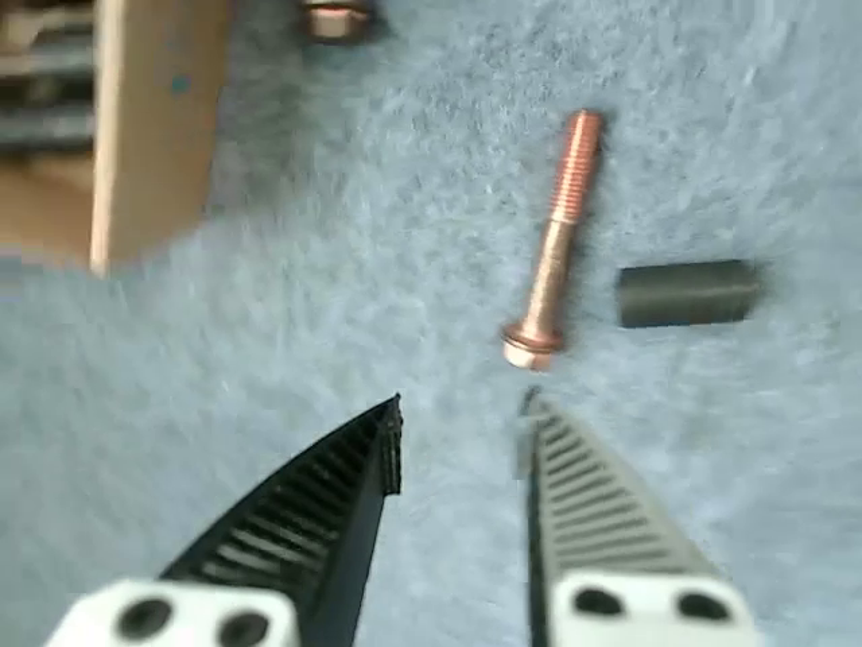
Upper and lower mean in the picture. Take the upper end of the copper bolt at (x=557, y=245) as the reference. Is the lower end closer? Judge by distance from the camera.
no
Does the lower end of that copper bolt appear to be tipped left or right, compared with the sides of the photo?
left
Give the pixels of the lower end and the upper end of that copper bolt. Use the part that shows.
(x=527, y=369) and (x=590, y=111)
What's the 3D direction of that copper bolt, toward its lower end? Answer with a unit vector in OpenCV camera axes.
(-0.15, 0.91, 0.39)
